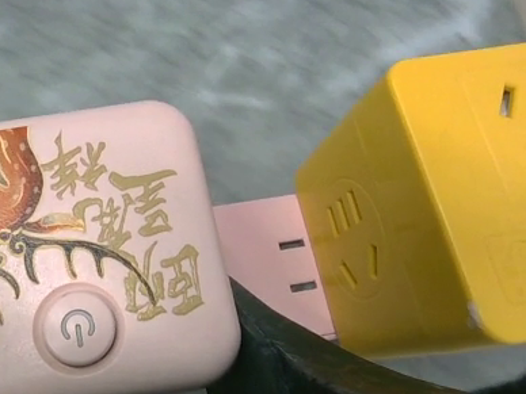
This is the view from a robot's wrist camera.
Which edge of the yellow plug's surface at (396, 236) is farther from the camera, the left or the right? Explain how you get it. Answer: Normal (right, down, forward): x=-0.94, y=0.13, z=-0.33
Result: Left
